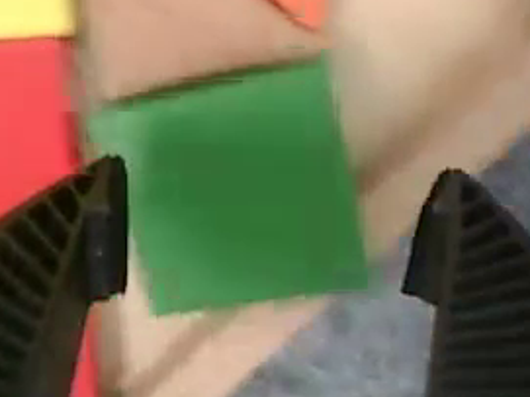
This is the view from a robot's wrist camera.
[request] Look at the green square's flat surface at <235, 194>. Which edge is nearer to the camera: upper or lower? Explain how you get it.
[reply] Normal (right, down, forward): [0.12, 0.45, -0.89]
Result: upper
